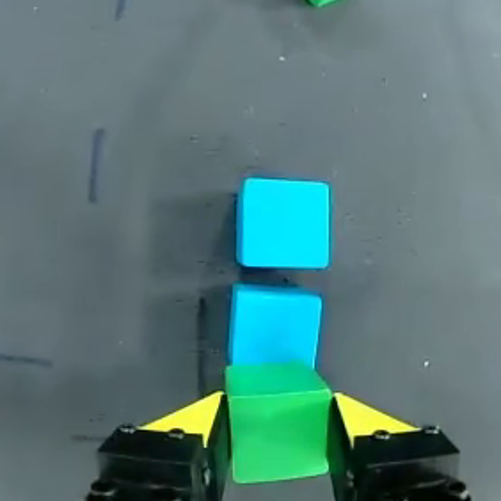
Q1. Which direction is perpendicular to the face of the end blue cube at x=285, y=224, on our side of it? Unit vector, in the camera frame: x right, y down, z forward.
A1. (0.11, 0.00, -0.99)

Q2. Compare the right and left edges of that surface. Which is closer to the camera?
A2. The left edge.

